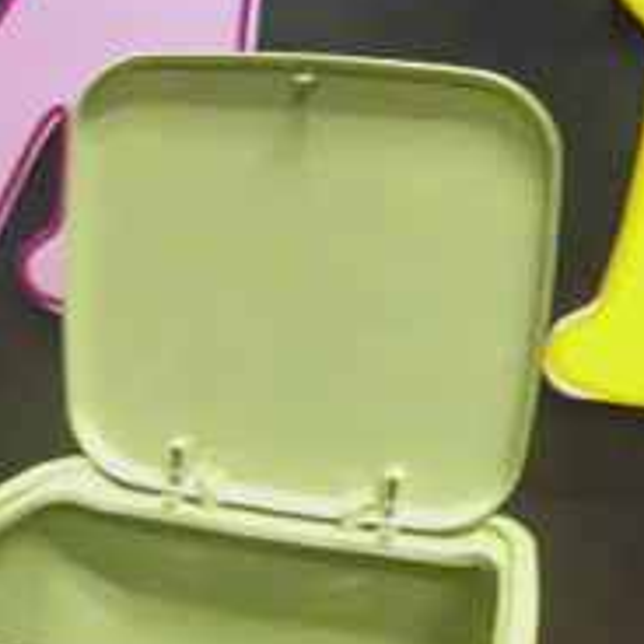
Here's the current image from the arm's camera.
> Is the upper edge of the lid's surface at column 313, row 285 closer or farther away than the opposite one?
Closer
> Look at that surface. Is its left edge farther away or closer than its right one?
Farther away
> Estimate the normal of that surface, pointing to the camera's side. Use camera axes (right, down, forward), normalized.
[-0.25, 0.18, -0.95]
